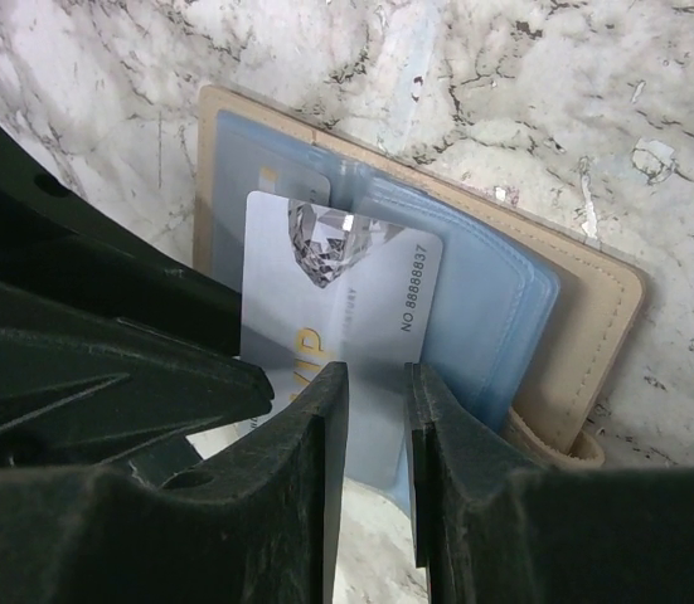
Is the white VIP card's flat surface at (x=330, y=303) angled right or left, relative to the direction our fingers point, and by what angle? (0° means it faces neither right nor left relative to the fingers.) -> 16° left
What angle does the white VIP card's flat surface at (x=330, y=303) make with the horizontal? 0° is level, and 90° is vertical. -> 27°
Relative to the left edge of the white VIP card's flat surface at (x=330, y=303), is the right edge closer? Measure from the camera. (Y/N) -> Y
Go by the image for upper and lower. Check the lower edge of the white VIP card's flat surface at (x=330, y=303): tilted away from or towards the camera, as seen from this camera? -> away
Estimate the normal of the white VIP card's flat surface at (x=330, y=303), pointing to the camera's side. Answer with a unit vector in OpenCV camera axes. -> x=-0.33, y=0.35, z=-0.88
